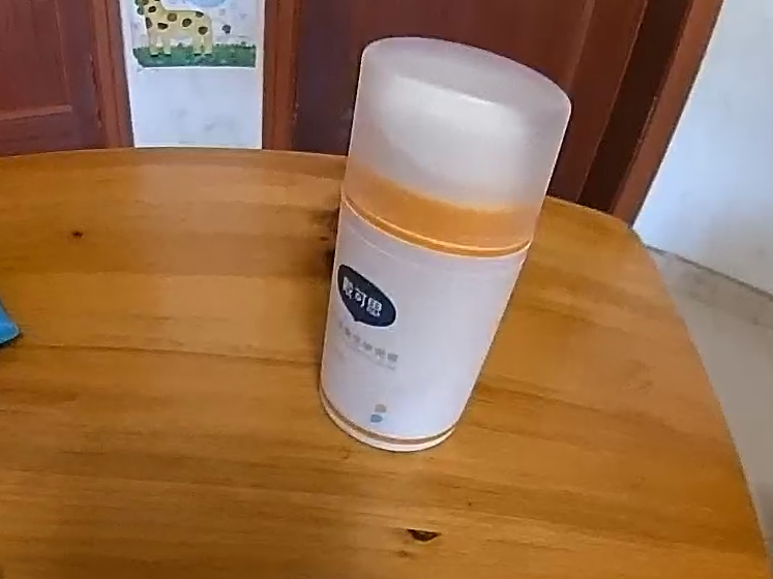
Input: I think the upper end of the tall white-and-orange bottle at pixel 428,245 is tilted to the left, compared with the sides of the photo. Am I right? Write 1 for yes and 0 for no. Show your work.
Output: Ends: upper 468,46; lower 379,447
Result: 0
